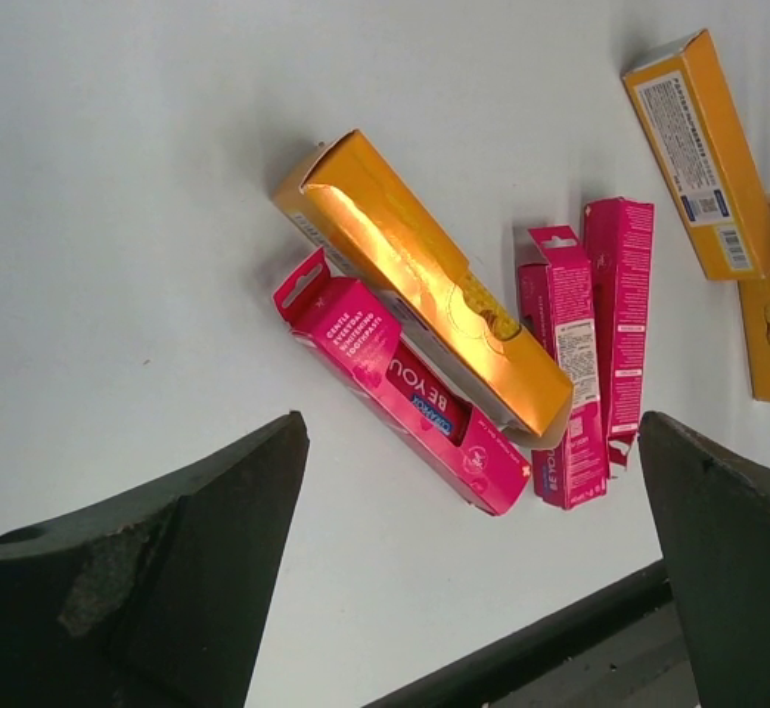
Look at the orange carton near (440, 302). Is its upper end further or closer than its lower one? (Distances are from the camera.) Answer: closer
